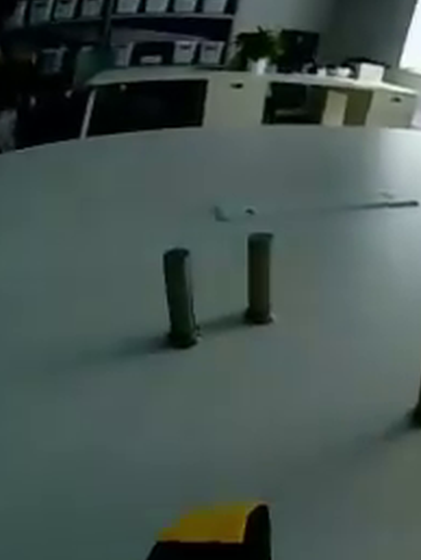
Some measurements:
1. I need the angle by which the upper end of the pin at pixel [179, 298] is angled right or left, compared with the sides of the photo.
left by 5°
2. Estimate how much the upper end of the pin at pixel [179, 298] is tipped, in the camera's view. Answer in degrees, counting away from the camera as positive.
-28
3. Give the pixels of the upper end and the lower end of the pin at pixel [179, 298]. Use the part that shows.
[176, 248] and [185, 347]
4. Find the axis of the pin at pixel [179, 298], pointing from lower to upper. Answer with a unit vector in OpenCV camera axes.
x=-0.05, y=-0.90, z=-0.43
